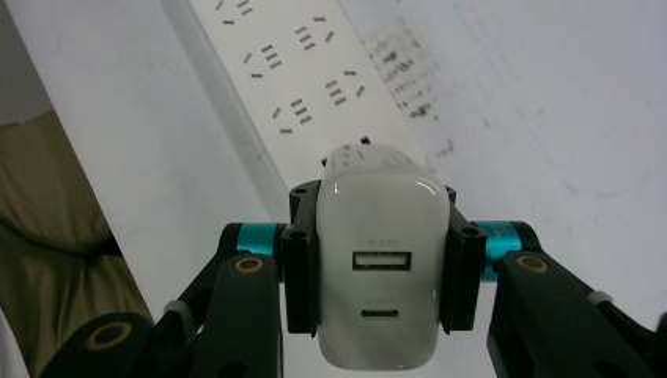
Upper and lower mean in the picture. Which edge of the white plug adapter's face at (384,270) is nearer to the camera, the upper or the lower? upper
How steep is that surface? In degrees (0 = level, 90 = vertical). 18 degrees
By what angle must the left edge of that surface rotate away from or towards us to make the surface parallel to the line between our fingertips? turn it towards us by 1 degree
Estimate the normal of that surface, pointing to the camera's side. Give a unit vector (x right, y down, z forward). [-0.01, 0.23, -0.97]
